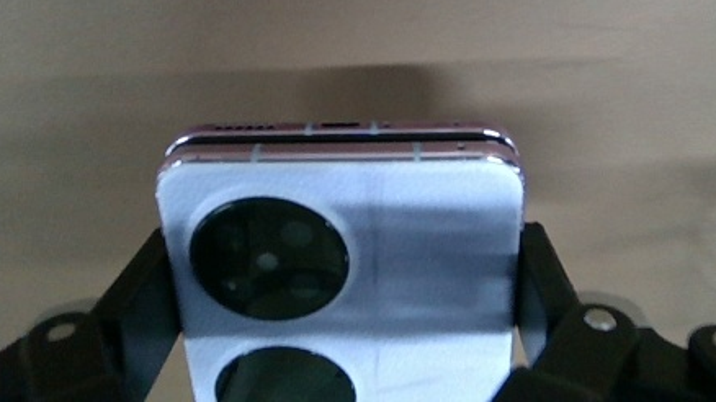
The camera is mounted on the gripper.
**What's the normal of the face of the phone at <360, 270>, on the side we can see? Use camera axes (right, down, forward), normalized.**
[-0.03, 0.56, -0.83]

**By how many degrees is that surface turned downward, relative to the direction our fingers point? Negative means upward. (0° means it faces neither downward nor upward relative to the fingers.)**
11

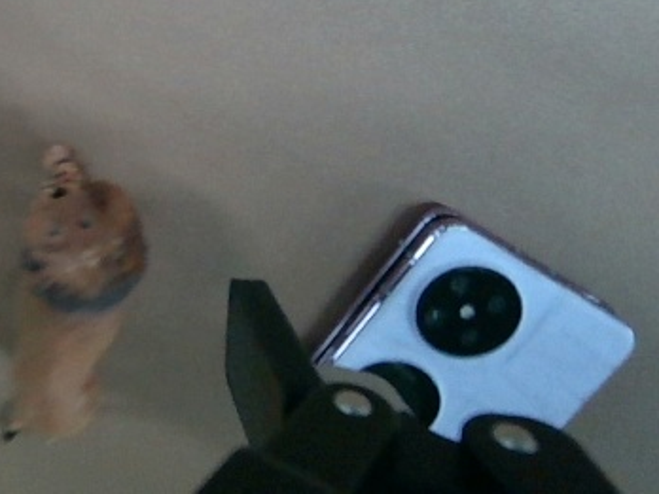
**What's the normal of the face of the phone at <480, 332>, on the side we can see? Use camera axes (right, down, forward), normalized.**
[0.26, 0.42, -0.87]

